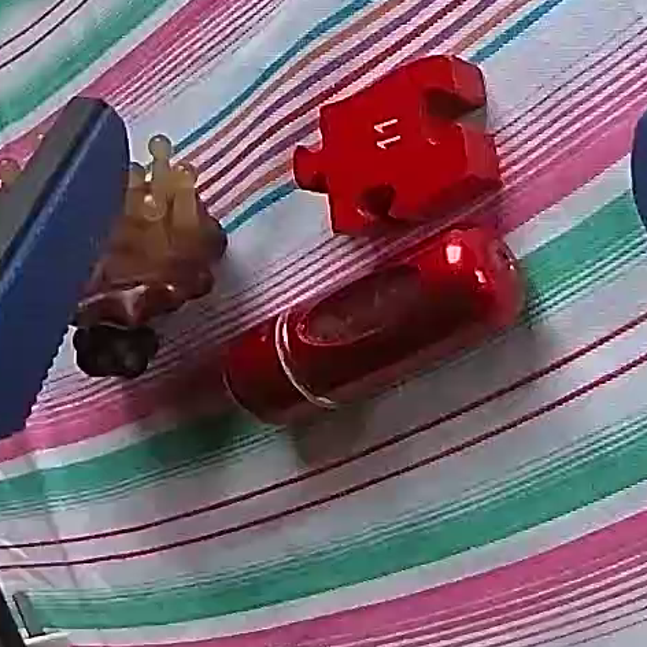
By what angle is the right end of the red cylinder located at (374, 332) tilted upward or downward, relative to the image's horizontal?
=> 26 degrees upward
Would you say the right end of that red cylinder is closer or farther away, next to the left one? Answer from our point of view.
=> closer
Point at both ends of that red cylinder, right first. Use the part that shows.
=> (514, 260) and (231, 395)
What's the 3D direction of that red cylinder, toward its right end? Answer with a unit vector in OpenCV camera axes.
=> [0.78, -0.40, -0.49]
